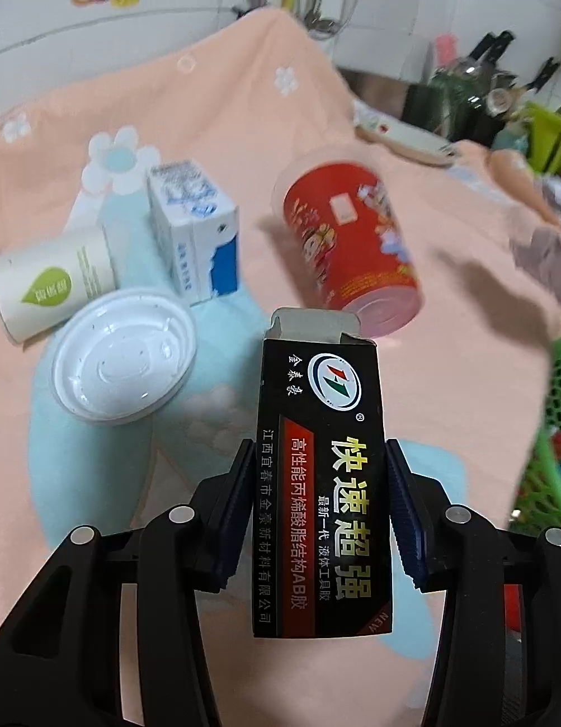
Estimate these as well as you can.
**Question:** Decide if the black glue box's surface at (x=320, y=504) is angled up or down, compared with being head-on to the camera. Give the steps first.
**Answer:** Normal (right, down, forward): [0.03, -0.52, -0.85]
Result: up

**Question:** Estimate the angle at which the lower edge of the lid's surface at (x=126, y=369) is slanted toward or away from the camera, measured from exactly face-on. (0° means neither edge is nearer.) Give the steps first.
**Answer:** Normal (right, down, forward): [0.06, -0.60, -0.80]
Result: toward the camera by 38°

